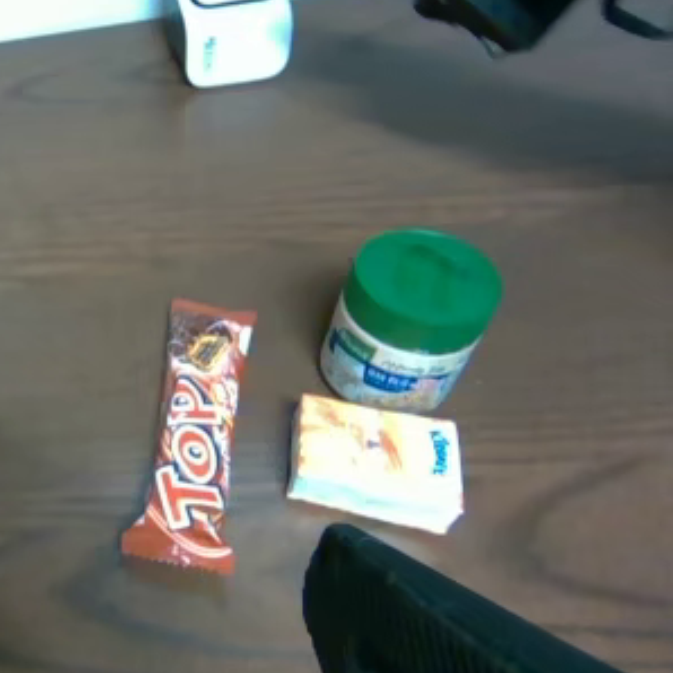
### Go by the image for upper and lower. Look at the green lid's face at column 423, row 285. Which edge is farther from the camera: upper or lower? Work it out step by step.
Normal (right, down, forward): (0.19, -0.60, -0.78)
Result: Upper

